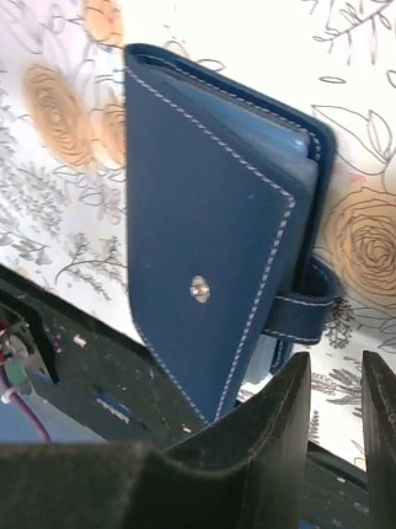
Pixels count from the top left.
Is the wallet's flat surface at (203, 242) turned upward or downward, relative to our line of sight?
down
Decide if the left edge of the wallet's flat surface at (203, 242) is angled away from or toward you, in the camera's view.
away
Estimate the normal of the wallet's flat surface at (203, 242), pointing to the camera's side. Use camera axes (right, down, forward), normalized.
x=-0.82, y=0.27, z=-0.51
